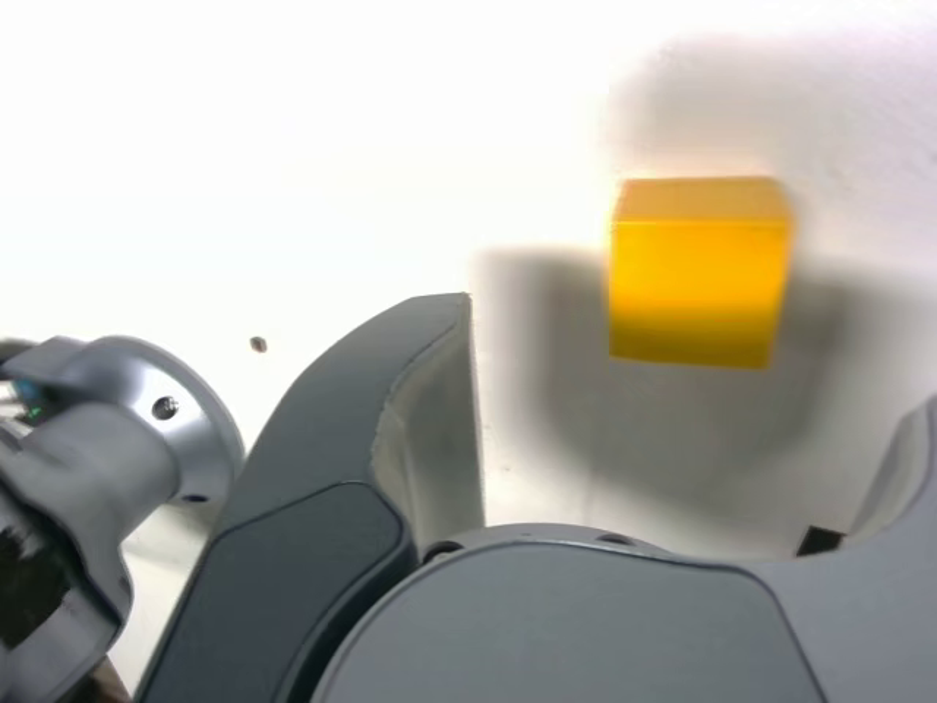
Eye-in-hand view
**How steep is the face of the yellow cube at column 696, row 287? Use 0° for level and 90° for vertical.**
1°.

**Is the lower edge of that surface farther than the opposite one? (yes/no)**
Yes.

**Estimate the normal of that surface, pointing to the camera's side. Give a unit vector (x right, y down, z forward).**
(-0.32, 0.51, -0.80)

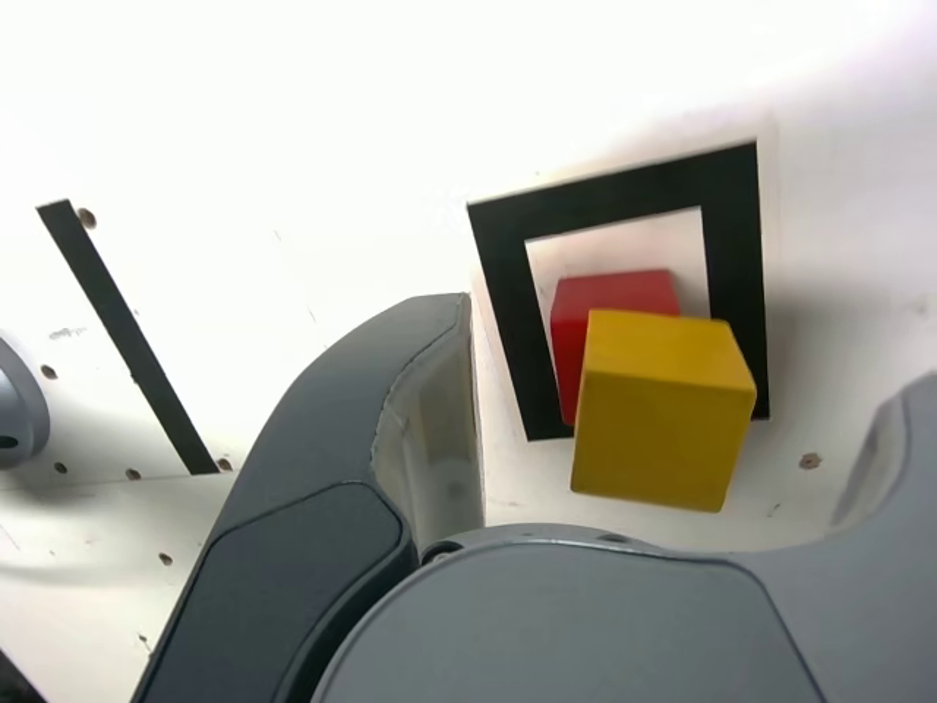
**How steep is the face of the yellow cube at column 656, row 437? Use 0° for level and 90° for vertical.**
2°.

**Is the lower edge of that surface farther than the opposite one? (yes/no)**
Yes.

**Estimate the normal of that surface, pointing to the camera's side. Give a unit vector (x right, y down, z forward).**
(-0.25, 0.44, -0.86)

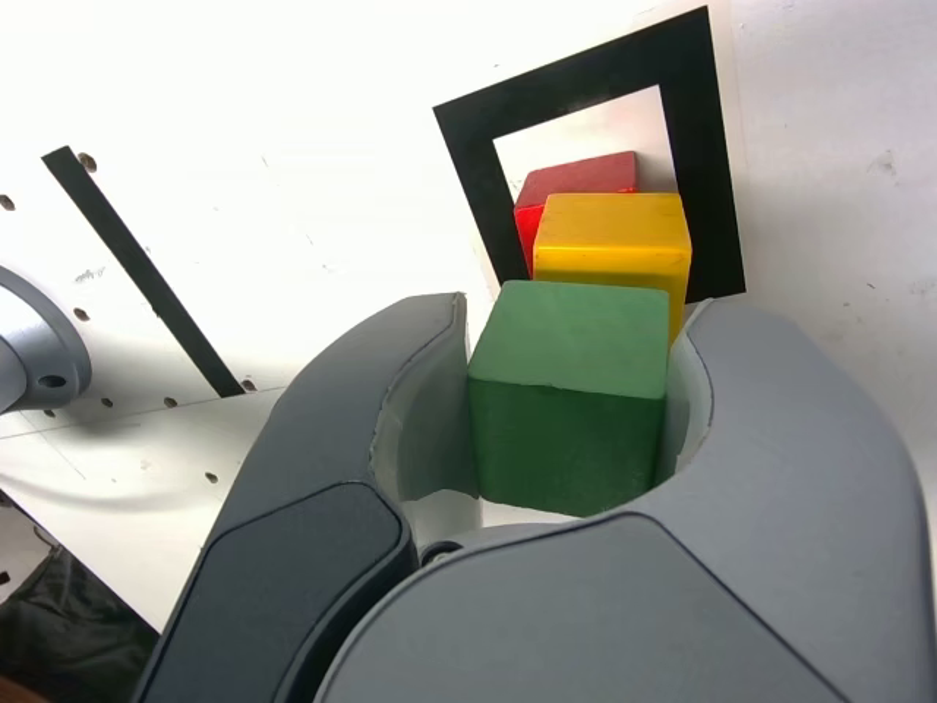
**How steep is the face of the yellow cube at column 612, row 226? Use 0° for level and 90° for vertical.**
88°.

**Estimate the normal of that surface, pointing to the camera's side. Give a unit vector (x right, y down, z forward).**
(-0.14, -0.80, -0.59)

